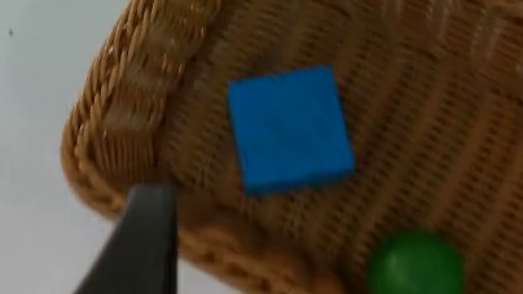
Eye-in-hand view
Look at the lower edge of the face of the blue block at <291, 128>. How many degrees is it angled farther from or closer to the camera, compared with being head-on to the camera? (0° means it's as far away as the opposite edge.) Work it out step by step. Normal (right, down, forward): x=0.04, y=-0.21, z=-0.98
Result: 13 degrees closer.
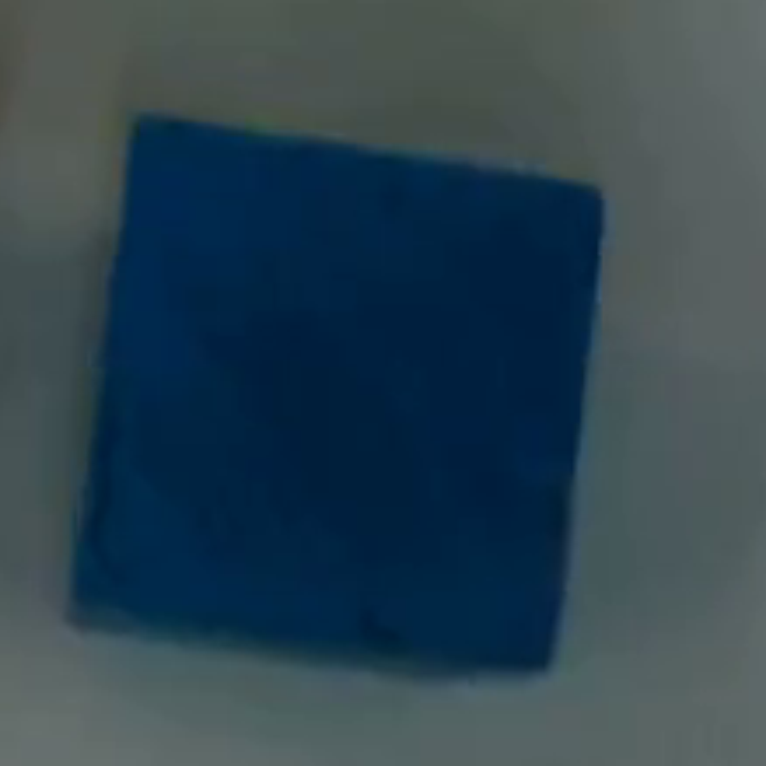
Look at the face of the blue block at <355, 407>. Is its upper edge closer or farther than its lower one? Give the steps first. Normal (right, down, forward): x=0.15, y=-0.20, z=-0.97
Result: Farther.
